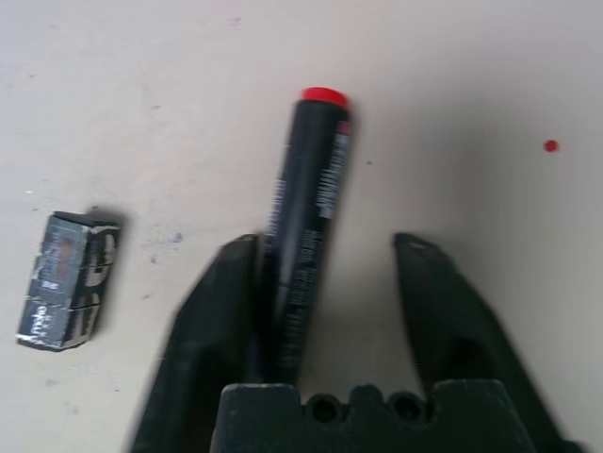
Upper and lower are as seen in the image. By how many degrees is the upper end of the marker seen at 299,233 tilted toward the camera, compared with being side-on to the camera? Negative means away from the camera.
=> -5
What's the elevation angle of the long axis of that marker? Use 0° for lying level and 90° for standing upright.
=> 2°
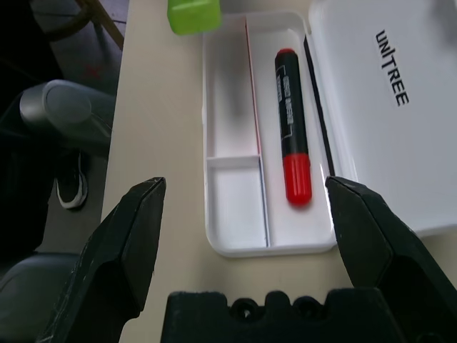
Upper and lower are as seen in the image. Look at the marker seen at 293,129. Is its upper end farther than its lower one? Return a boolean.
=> true
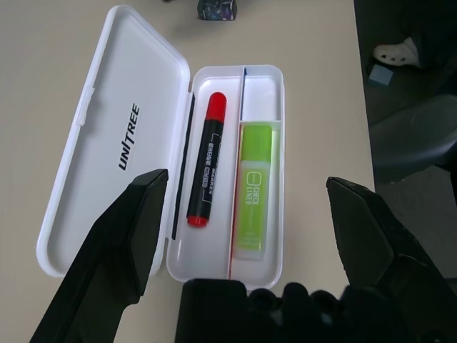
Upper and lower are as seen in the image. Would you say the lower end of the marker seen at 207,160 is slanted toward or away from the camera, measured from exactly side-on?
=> toward
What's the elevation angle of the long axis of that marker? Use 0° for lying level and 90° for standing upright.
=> 0°
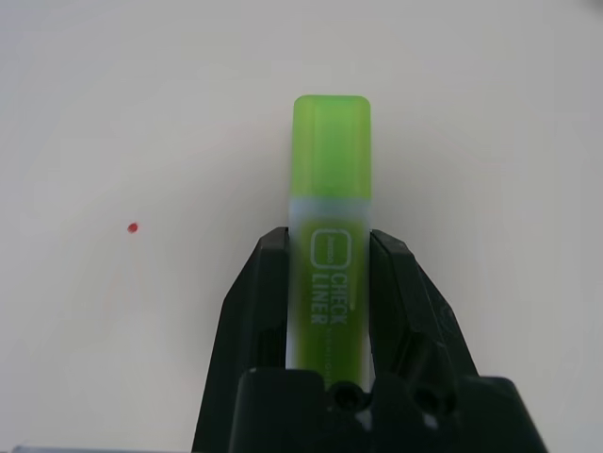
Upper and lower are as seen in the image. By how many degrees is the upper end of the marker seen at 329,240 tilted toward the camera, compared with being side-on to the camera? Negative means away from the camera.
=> -5
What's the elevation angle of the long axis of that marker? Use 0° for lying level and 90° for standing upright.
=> 7°
